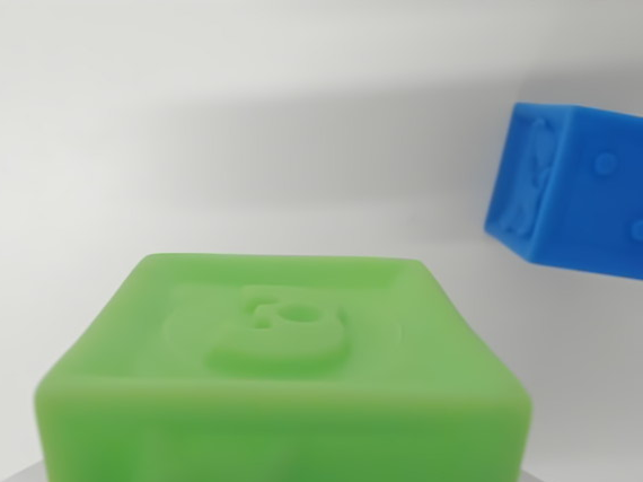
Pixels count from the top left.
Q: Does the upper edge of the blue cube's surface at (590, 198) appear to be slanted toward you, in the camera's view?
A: yes
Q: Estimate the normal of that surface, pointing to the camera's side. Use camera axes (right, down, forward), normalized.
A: [0.06, 0.20, -0.98]
